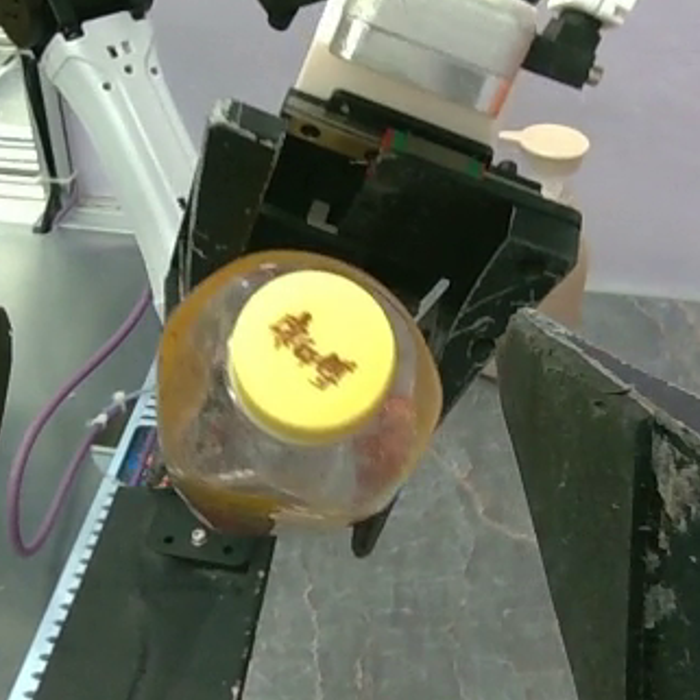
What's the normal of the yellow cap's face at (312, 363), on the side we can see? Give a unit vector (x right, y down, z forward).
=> (0.09, -0.17, -0.98)
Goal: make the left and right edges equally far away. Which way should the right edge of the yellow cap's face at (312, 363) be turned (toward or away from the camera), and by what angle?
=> Turn it 3 degrees toward the camera
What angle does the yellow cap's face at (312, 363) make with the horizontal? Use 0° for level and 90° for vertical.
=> 36 degrees
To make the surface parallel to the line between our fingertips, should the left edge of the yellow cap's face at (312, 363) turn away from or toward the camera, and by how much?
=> 0 degrees
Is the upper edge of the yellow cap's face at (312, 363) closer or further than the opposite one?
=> Further
